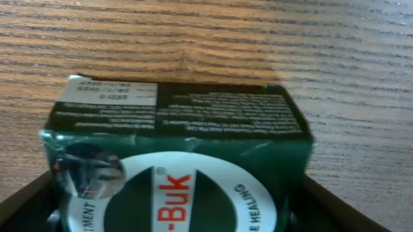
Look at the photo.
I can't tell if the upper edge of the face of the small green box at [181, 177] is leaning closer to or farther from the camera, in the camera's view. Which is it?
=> Closer
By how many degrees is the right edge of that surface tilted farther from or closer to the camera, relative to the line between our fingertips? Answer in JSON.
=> {"direction": "farther", "degrees": 1}
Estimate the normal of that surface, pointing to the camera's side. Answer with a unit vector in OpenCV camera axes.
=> (0.10, 0.51, -0.85)
